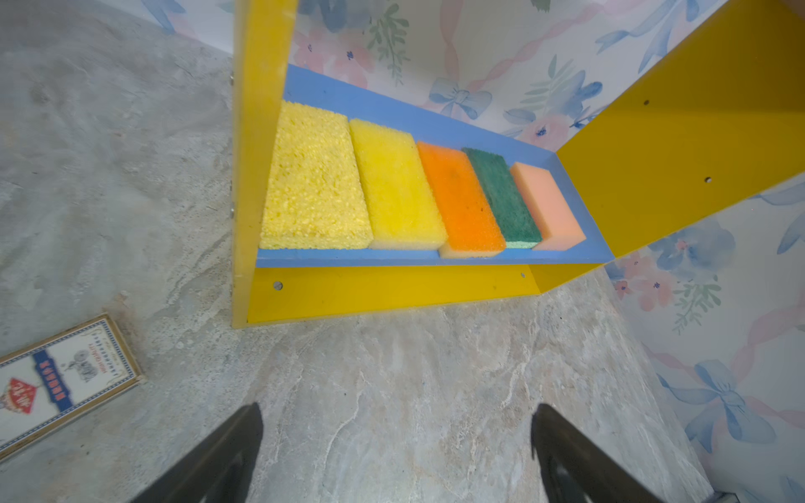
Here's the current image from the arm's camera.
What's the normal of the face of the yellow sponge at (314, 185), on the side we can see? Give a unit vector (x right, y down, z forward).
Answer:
x=0.46, y=-0.47, z=-0.75
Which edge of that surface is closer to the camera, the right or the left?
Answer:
the left edge
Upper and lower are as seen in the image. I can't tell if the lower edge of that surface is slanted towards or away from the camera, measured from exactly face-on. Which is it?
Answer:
towards the camera
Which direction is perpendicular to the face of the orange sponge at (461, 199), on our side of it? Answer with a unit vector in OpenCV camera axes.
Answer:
x=0.46, y=-0.47, z=-0.76
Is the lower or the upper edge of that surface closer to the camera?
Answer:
the lower edge
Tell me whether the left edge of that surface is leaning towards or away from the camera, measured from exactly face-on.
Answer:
towards the camera
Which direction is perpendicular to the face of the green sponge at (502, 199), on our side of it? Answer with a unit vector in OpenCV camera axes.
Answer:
x=0.47, y=-0.47, z=-0.75
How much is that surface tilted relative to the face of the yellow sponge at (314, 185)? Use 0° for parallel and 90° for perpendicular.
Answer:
0 degrees
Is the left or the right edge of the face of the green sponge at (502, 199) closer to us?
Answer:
the left edge
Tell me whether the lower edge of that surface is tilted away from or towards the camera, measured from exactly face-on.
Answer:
towards the camera
